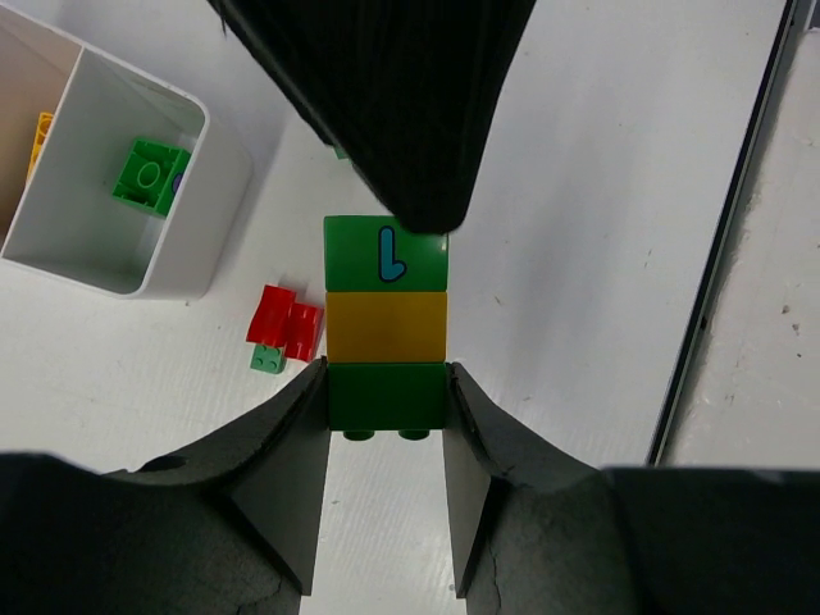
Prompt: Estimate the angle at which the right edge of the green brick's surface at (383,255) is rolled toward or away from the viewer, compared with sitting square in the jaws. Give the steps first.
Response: Normal (right, down, forward): (0.07, 0.17, -0.98)
Line between the fingertips: (1.00, 0.01, 0.00)
Result: away by 4 degrees

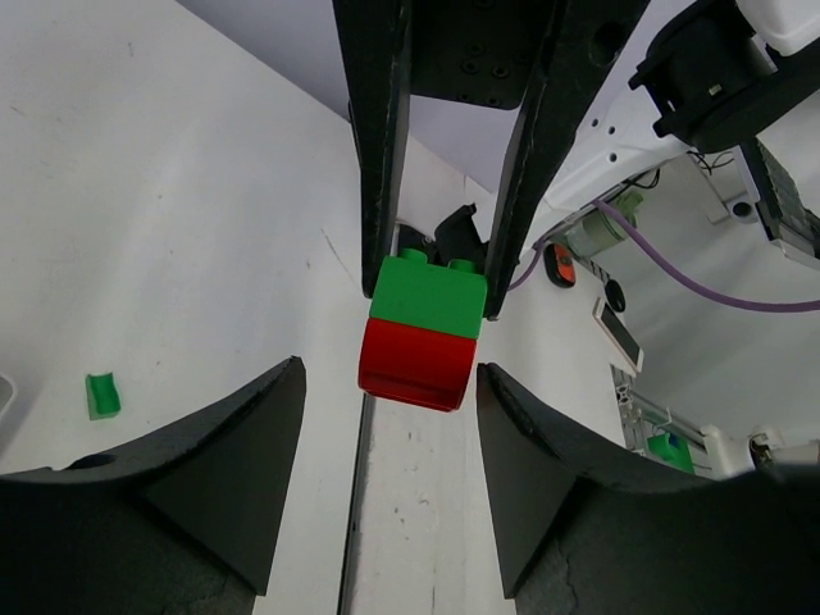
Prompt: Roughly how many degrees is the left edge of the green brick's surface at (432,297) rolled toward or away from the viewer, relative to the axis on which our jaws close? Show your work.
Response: Normal (right, down, forward): (0.01, -0.22, -0.98)
Line between the fingertips: (1.00, 0.01, 0.00)
Result: toward by 1 degree

